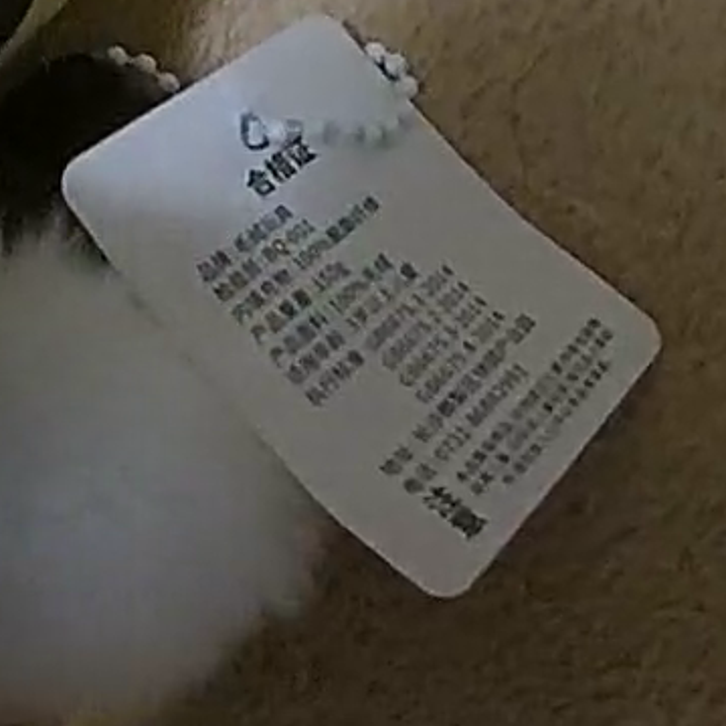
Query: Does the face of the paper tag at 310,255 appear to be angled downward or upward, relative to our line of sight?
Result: Up.
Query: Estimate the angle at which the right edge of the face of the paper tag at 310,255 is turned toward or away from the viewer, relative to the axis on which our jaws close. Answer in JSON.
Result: {"direction": "away", "degrees": 29}
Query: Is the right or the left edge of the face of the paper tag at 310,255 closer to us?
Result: The left edge.
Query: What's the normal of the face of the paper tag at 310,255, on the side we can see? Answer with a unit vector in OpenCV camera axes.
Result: x=0.48, y=-0.33, z=-0.82
